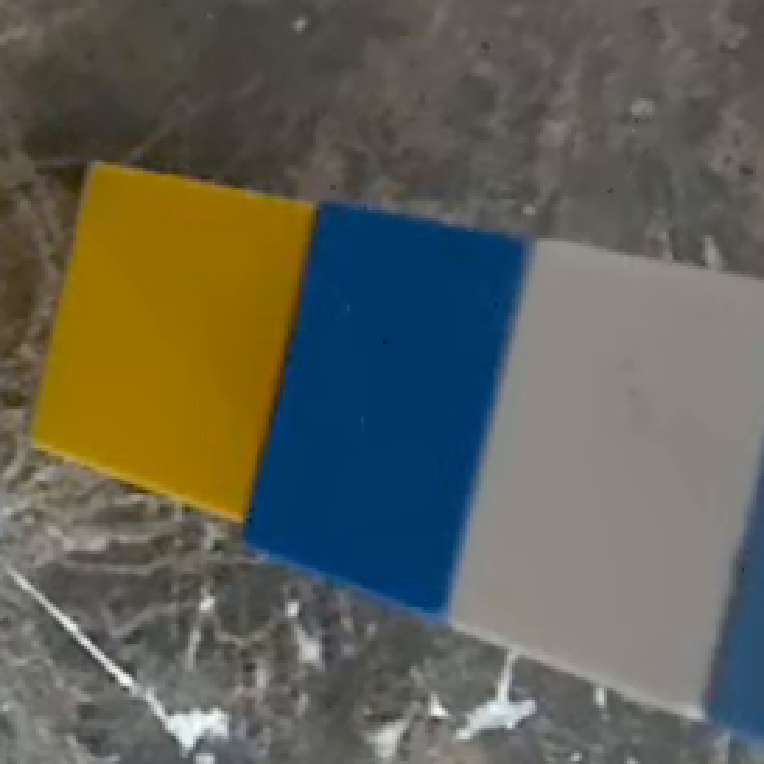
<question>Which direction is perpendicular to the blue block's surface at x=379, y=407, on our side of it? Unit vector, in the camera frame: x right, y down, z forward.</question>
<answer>[-0.62, -0.08, -0.78]</answer>
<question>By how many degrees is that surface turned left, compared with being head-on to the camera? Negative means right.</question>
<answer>38</answer>
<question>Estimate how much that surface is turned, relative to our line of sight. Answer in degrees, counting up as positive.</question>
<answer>6</answer>
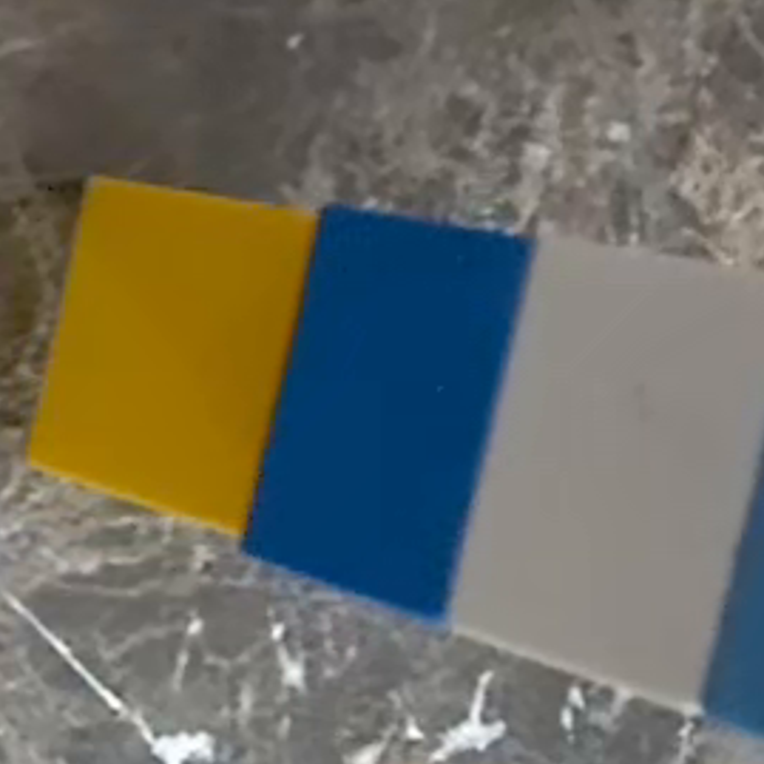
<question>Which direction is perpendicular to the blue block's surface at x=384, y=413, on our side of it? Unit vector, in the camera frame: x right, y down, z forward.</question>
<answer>[-0.55, -0.10, -0.83]</answer>
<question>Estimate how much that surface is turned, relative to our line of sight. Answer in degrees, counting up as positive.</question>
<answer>6</answer>
